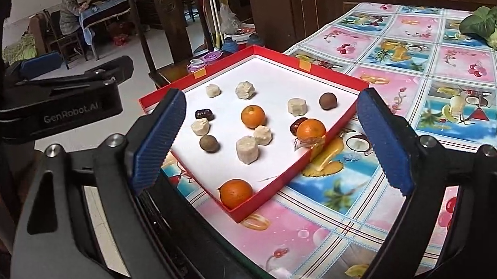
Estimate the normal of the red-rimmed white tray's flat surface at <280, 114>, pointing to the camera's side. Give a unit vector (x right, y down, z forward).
(-0.16, -0.68, -0.72)
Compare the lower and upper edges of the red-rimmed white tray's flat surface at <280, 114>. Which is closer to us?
lower
